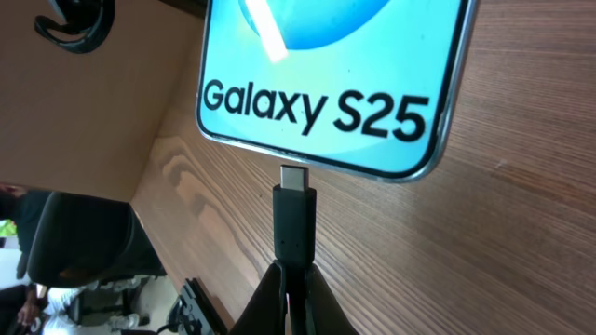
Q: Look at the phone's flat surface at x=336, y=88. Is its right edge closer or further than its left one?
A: Closer.
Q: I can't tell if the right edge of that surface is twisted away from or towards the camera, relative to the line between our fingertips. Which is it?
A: Towards the camera.
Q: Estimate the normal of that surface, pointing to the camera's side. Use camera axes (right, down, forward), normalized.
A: x=-0.52, y=0.01, z=-0.86
